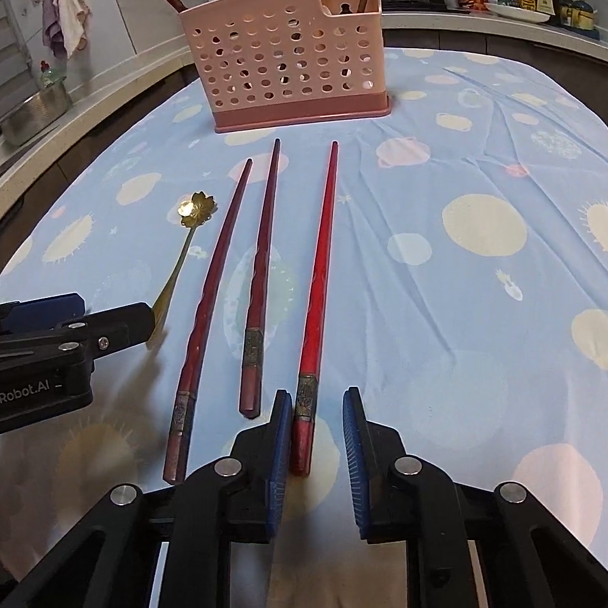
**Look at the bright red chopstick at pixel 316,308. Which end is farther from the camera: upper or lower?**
The upper end

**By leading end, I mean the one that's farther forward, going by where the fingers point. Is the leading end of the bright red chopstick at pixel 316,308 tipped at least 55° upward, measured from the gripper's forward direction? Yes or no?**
No

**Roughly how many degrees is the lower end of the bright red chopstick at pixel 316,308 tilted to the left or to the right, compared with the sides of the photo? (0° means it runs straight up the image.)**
To the left by 6°

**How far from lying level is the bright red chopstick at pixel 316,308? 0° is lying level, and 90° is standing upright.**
1°

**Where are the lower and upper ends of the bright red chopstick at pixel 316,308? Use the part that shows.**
298,476 and 335,141

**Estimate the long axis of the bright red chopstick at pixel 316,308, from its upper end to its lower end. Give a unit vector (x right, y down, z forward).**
x=-0.11, y=0.79, z=-0.60

